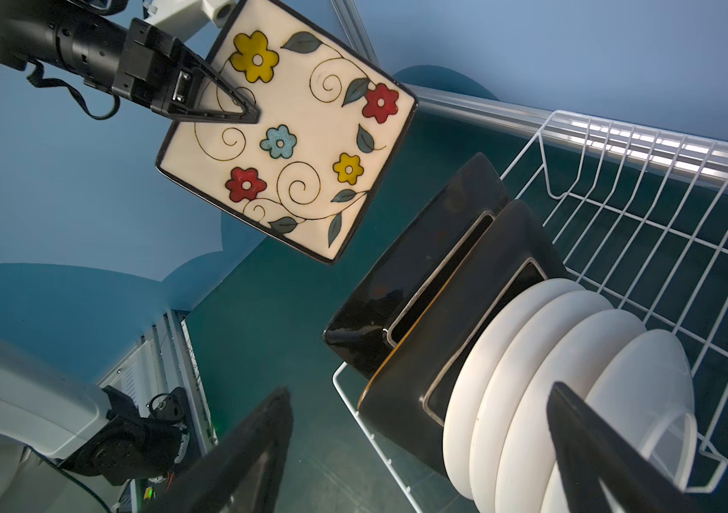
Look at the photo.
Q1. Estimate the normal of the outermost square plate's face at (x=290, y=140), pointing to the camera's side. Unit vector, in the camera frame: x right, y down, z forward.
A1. [-0.01, 0.18, -0.98]

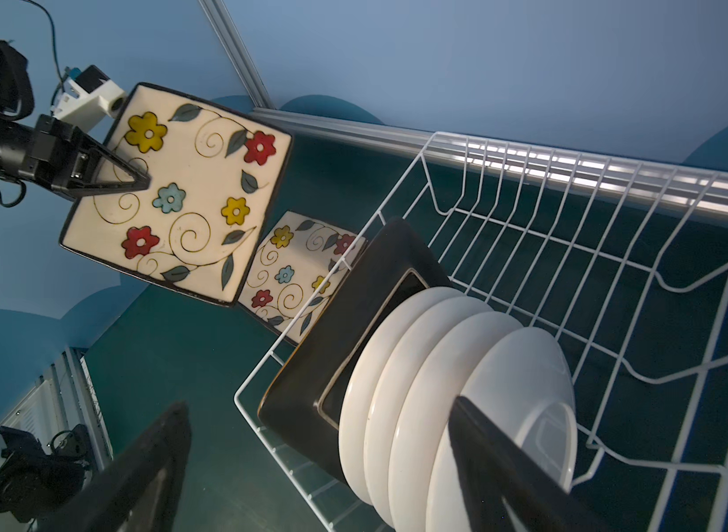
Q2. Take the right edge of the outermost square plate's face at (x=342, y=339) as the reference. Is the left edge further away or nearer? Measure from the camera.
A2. Nearer.

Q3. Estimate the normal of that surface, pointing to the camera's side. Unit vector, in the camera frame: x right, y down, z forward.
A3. [0.35, -0.10, -0.93]

